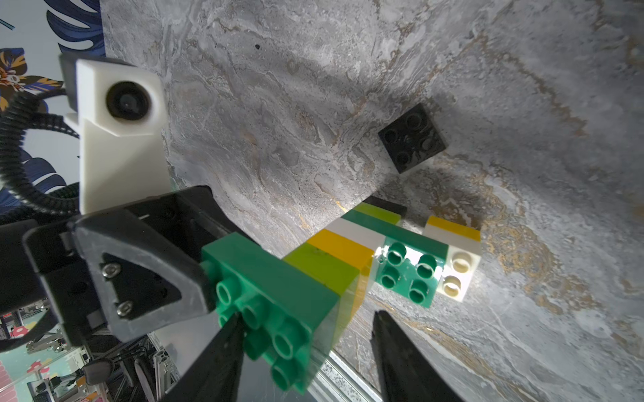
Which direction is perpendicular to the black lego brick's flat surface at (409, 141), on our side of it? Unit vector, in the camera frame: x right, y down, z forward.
(-0.44, 0.33, -0.83)
